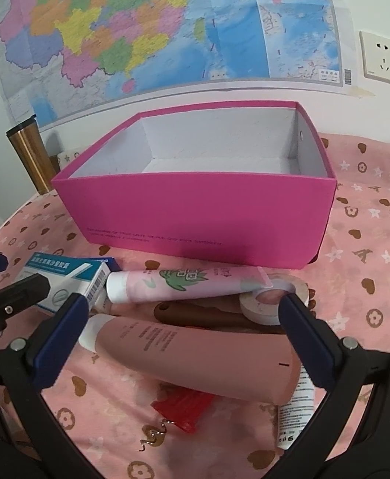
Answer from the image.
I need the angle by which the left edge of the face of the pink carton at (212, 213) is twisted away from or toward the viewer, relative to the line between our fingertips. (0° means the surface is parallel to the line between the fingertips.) Away by 19 degrees
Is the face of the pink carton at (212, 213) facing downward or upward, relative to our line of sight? Down
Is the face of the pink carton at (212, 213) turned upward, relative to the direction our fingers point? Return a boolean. False
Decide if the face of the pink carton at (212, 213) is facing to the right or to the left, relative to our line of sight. Left
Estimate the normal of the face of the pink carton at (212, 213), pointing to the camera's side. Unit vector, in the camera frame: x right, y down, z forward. [-0.29, 0.72, -0.63]
